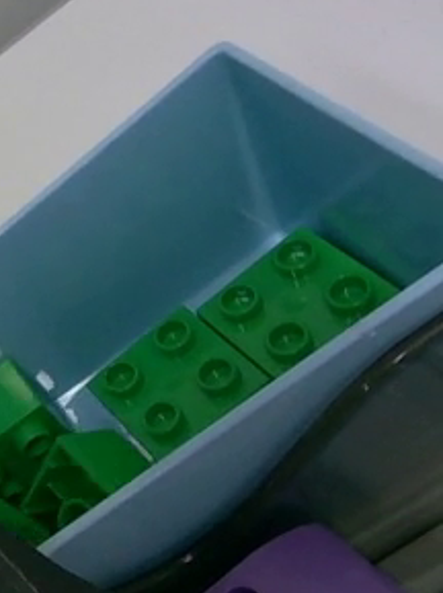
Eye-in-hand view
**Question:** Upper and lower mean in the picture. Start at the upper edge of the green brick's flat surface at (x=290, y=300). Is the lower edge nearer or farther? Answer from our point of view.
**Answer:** Nearer

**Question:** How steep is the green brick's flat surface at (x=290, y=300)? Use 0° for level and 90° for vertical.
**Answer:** 2 degrees

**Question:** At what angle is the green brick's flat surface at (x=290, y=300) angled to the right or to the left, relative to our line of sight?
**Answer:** Left by 14 degrees

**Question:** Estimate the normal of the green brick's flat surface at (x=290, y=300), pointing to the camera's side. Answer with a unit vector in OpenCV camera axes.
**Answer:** [-0.26, -0.51, -0.82]

